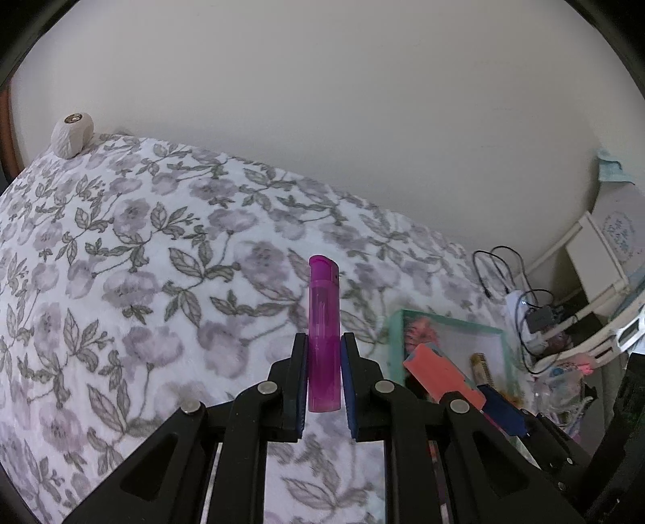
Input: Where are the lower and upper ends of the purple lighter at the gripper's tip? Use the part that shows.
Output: column 324, row 412 and column 324, row 255
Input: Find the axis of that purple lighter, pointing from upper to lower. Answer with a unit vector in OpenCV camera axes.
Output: x=0.00, y=0.95, z=-0.32
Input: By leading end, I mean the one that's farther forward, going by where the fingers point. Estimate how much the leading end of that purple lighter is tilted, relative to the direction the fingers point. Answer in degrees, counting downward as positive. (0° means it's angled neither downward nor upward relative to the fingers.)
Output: -59
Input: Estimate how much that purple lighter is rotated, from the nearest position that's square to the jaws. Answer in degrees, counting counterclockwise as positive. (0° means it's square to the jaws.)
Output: 0
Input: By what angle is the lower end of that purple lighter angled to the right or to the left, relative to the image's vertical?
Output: 0°.
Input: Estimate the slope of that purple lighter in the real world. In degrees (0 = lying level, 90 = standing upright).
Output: 17°.
